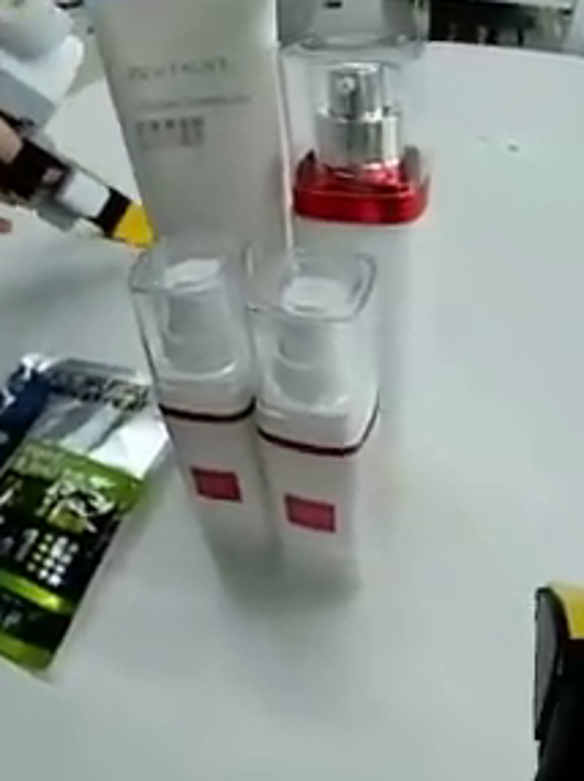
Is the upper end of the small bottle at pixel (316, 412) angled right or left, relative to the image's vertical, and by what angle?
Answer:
1° left.
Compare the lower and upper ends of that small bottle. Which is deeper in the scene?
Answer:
The lower end.
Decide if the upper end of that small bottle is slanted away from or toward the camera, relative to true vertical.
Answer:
Away from the camera.
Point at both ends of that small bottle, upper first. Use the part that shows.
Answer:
(311, 251) and (317, 572)
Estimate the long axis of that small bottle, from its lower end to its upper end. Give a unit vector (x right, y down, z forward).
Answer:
(-0.04, -0.81, -0.58)
